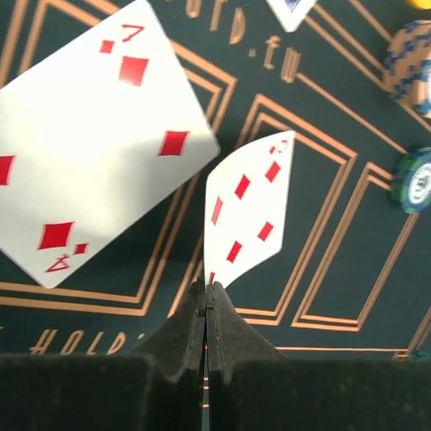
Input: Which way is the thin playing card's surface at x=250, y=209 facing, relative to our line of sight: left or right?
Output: Right
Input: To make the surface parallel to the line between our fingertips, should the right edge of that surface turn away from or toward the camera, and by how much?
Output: Turn it 43° toward the camera
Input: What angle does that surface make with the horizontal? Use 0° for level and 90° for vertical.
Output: 11°
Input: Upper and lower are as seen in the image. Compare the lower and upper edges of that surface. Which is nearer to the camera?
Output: Upper
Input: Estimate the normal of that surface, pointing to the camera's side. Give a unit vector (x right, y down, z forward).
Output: x=0.69, y=0.29, z=-0.66
